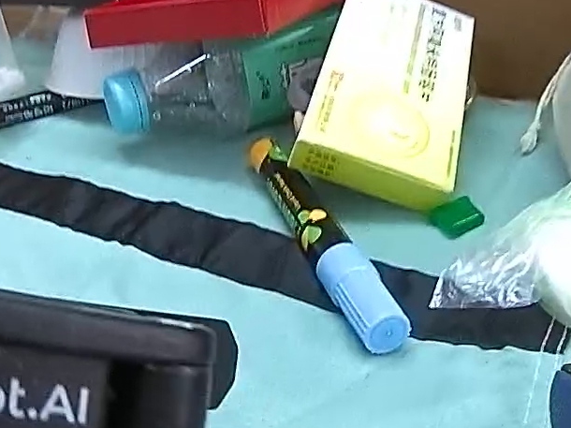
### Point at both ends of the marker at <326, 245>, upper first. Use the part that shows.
<255, 142> and <397, 348>

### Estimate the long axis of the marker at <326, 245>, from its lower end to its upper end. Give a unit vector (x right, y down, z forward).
x=-0.33, y=-0.51, z=0.80

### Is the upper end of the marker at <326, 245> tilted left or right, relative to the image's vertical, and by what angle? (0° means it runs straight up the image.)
Left by 35 deg

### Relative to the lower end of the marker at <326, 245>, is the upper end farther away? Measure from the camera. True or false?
True

